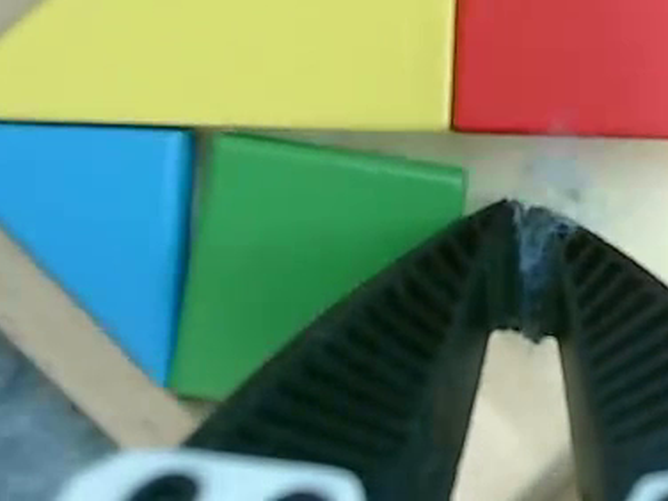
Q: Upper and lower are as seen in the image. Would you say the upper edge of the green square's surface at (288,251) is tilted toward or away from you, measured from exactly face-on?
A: toward
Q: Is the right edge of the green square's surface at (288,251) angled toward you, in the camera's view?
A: yes
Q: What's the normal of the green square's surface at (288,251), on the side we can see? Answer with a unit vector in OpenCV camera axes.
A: (-0.11, 0.23, -0.97)
